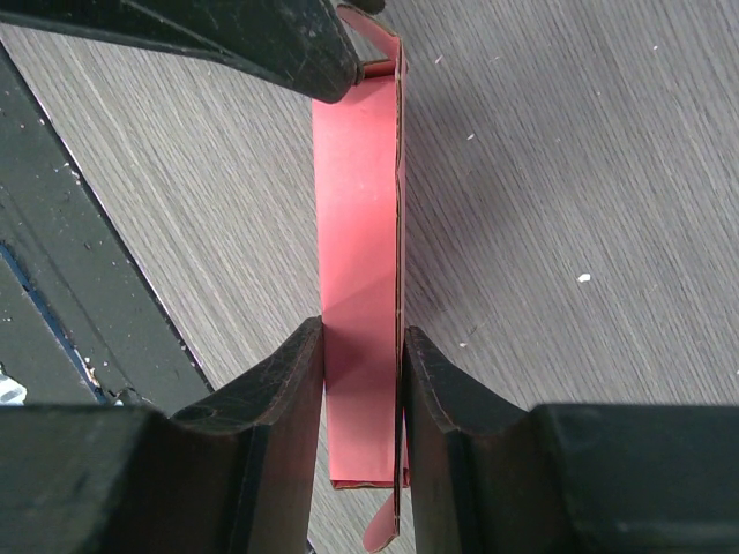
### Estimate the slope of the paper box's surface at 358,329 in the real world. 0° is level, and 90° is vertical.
1 deg

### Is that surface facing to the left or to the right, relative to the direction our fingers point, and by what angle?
Left by 10 deg

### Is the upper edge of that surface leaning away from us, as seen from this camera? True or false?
False

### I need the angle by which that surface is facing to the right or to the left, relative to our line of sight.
Left by 10 deg

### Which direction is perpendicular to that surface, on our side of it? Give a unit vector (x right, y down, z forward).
x=-0.15, y=0.21, z=-0.97

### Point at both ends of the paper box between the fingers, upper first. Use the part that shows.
363,6 and 364,551

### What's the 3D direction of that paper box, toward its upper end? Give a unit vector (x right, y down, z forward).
x=0.00, y=-0.97, z=-0.23

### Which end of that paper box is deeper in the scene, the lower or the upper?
Lower

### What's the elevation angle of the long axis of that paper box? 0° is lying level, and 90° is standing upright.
0 deg

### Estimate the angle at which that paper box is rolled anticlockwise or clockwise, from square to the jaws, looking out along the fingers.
0 deg

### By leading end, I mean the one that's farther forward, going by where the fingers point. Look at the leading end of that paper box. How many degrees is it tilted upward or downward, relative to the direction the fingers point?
Up by 53 deg

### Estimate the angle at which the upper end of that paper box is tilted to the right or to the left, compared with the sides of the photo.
0 deg

